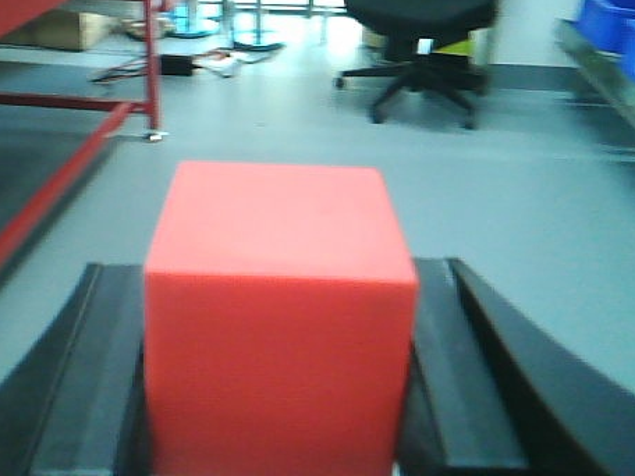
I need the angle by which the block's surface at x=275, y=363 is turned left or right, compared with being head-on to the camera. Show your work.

Normal (right, down, forward): (0.09, 0.47, -0.88)
Result: Right by 3 degrees

